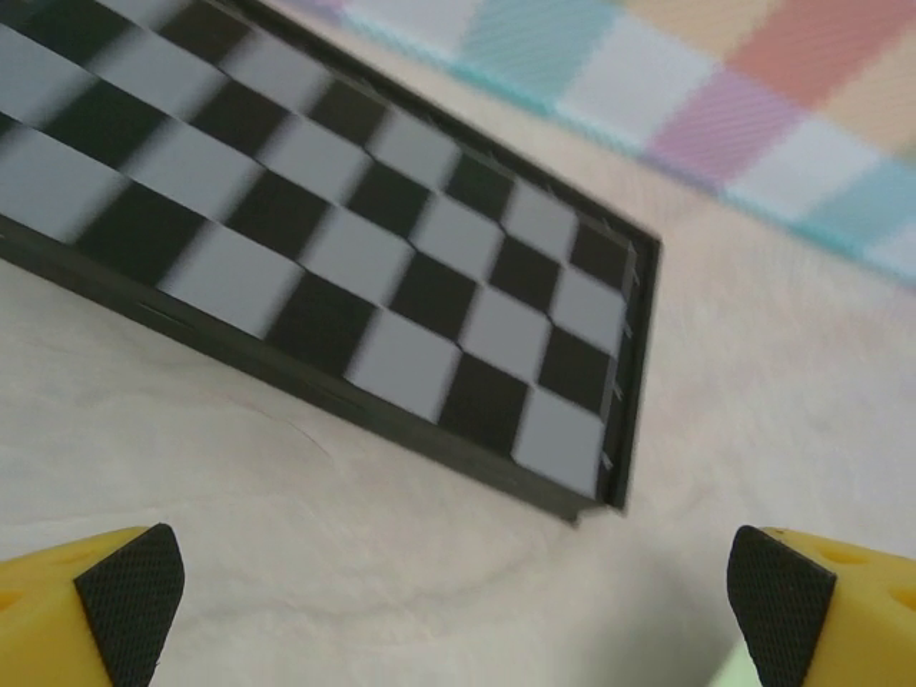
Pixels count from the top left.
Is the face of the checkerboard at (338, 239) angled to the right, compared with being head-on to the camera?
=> yes
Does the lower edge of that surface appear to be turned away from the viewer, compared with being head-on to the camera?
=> no
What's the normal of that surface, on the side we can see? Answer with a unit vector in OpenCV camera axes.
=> (0.39, -0.41, -0.82)
